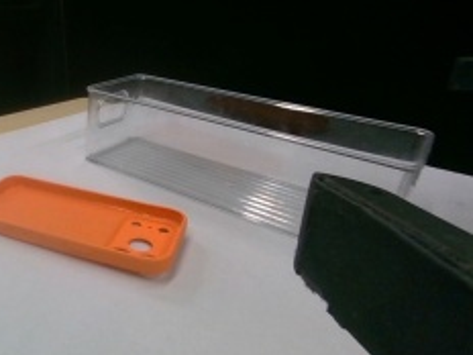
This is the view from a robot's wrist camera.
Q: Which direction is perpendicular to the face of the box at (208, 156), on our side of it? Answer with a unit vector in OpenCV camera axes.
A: x=-0.33, y=0.38, z=-0.86
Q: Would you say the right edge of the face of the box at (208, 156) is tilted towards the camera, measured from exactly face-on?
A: Yes.
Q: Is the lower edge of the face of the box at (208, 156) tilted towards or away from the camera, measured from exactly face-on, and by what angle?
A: Away by 22 degrees.
